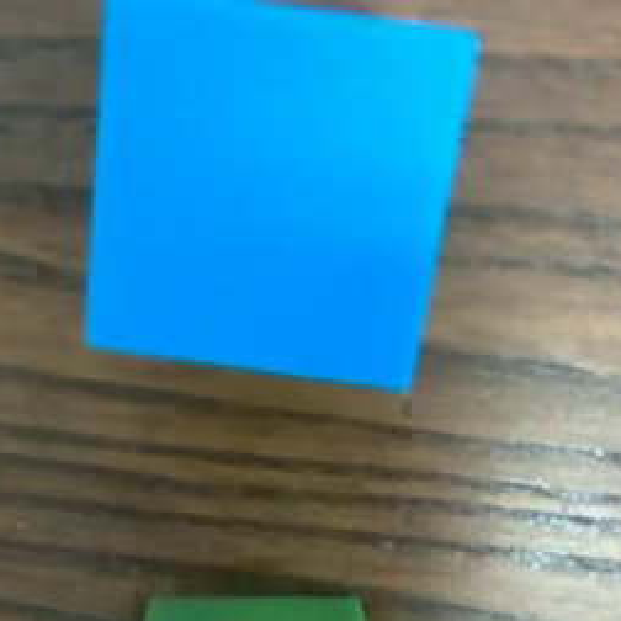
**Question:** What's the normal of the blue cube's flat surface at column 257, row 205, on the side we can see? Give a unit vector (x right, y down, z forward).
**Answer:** (0.00, 0.10, -1.00)

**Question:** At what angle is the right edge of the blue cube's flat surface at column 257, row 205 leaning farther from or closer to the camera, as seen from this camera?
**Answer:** 3 degrees closer

